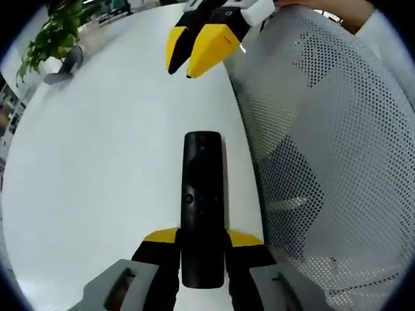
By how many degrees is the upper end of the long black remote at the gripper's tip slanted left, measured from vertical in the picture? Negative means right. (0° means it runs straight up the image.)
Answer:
0
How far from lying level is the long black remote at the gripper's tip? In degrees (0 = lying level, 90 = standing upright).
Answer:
1°
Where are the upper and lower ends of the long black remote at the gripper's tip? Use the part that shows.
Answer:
(203, 131) and (202, 288)
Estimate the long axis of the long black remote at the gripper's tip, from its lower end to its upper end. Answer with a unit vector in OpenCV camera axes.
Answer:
(0.00, -0.92, 0.39)
